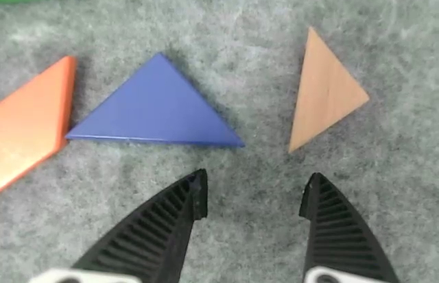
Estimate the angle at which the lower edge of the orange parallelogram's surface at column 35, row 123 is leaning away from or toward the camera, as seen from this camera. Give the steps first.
Normal (right, down, forward): (0.05, 0.10, -0.99)
Result: away from the camera by 3°
